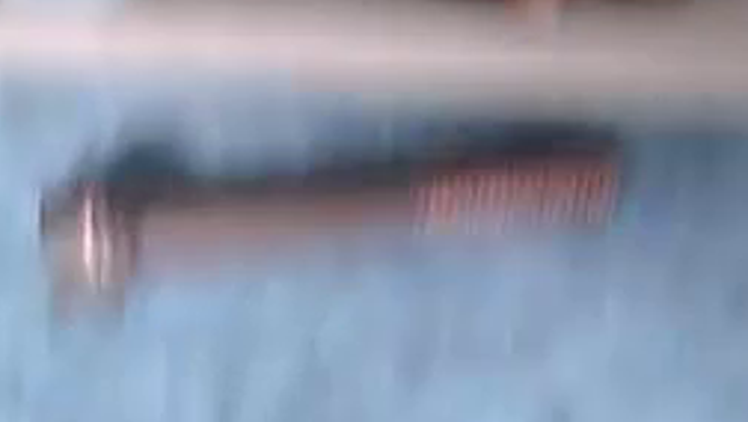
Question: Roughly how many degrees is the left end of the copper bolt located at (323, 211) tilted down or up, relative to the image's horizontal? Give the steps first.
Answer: Ends: left (43, 244); right (617, 177)
Result: 7° down.

